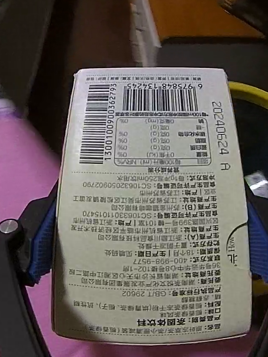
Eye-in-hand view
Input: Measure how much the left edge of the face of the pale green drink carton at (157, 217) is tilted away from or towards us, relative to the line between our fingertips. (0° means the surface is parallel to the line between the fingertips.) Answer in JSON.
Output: {"direction": "away", "degrees": 1}
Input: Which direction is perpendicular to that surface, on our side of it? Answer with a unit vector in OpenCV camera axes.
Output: (-0.06, -0.25, -0.97)
